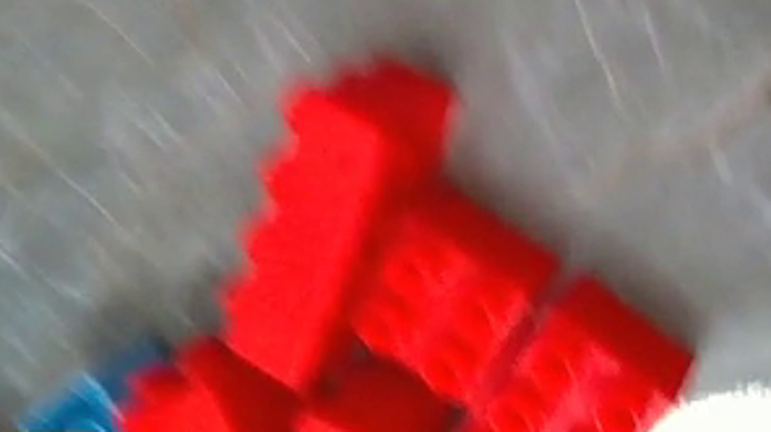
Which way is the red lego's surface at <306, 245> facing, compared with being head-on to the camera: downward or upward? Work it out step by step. Normal (right, down, forward): x=-0.50, y=0.32, z=-0.80
Result: down
